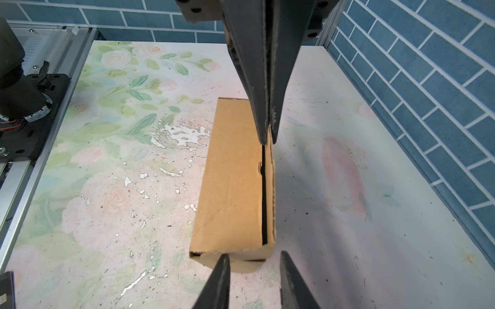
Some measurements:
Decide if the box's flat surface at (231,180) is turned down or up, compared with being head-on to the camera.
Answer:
up
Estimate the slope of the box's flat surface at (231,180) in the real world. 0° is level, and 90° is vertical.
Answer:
9°
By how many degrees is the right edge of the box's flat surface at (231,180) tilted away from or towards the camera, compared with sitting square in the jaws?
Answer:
1° towards
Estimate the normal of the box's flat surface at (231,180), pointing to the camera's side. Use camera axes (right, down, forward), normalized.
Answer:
(-0.03, -0.53, -0.85)
